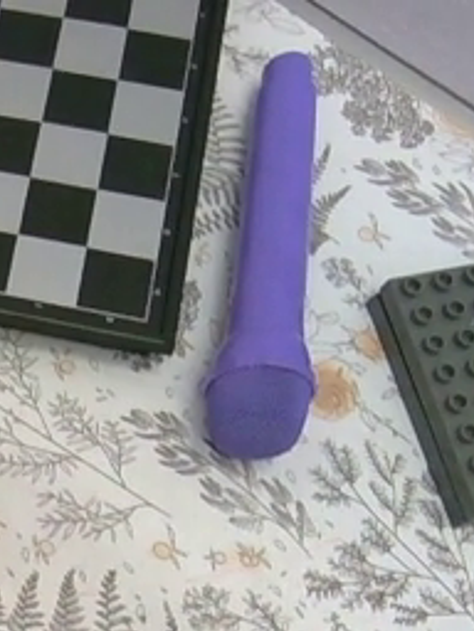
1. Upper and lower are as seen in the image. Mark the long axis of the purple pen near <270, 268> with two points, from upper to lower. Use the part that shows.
<294, 54> and <249, 458>
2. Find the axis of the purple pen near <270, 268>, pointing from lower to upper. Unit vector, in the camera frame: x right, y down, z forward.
x=0.05, y=-0.78, z=0.63
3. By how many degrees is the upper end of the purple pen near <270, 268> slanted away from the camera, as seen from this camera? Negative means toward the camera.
43
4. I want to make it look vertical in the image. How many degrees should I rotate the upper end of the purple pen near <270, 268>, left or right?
Turn it left by 6 deg
